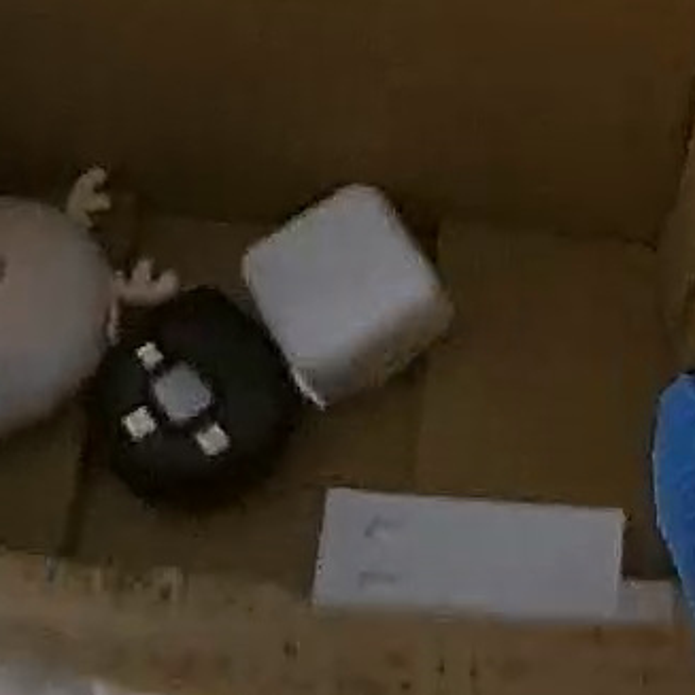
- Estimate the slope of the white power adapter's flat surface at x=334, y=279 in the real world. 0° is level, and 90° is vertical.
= 9°
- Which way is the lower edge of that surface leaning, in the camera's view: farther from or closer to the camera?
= closer to the camera
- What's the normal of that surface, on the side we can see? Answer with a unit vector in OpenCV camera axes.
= [-0.24, -0.36, -0.90]
